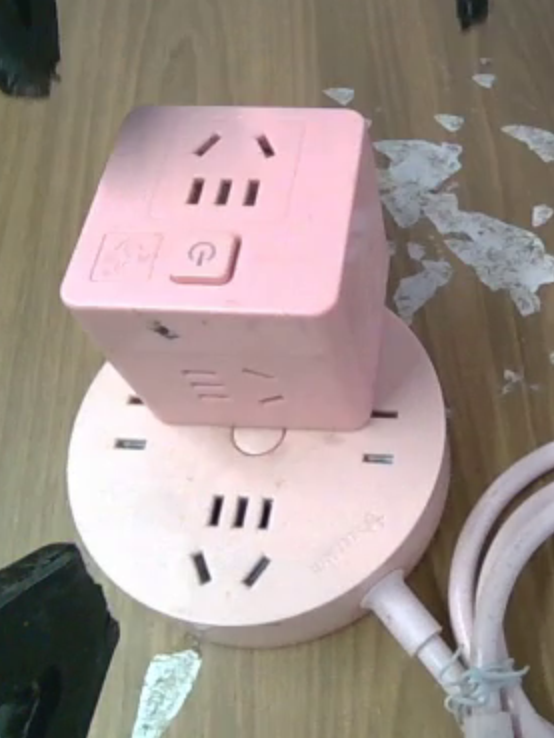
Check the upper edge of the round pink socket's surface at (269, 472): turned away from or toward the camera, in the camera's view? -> Away.
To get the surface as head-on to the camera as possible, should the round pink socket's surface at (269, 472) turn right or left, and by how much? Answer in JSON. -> {"turn": "right", "degrees": 13}
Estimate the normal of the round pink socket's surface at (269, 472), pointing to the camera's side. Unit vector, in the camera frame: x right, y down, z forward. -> x=-0.20, y=-0.44, z=-0.88
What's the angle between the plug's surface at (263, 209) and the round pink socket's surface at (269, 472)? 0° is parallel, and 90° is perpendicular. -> 2°.
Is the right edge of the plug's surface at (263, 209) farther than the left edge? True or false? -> False.
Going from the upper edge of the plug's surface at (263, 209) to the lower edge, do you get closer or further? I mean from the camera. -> Closer.
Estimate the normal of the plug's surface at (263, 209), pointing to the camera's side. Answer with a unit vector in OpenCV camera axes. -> x=-0.20, y=-0.46, z=-0.86
